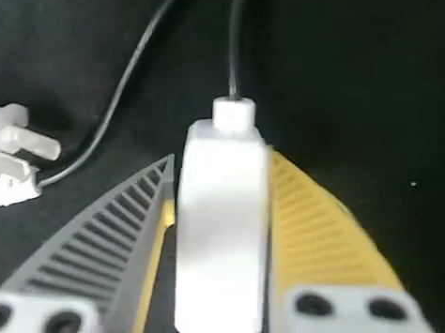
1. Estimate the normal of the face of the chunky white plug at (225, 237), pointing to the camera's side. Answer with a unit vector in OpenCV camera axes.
[-0.05, 0.21, -0.98]
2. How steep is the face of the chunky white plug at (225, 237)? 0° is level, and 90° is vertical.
14°
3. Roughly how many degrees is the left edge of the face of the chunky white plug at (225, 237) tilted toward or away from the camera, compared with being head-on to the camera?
away by 3°
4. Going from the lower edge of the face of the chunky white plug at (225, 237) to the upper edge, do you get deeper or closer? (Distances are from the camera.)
closer
